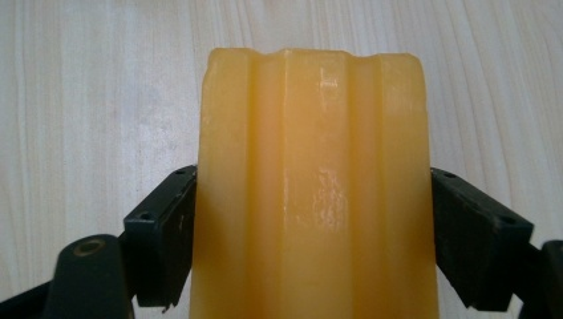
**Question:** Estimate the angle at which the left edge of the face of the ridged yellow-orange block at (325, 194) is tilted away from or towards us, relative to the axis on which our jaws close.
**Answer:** Towards by 5 deg

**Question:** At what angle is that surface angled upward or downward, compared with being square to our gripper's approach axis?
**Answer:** Up by 21 deg

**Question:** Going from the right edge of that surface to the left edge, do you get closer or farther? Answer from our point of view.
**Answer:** Closer

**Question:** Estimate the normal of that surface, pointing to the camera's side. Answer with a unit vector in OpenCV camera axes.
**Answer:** (0.09, -0.06, -0.99)

